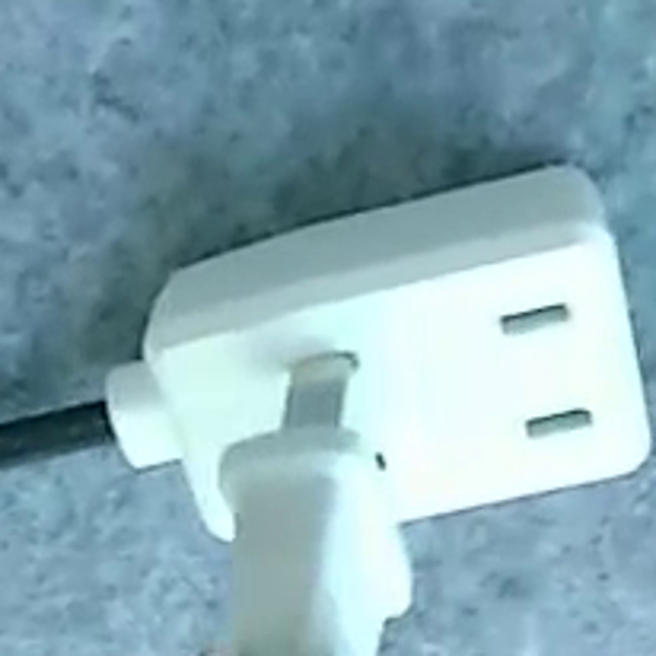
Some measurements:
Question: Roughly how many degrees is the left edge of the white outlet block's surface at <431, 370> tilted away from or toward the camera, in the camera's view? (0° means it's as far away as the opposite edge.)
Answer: 5 degrees away

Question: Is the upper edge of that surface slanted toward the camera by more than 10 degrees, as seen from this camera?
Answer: Yes

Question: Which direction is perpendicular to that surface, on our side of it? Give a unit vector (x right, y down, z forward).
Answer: x=-0.13, y=0.48, z=-0.87

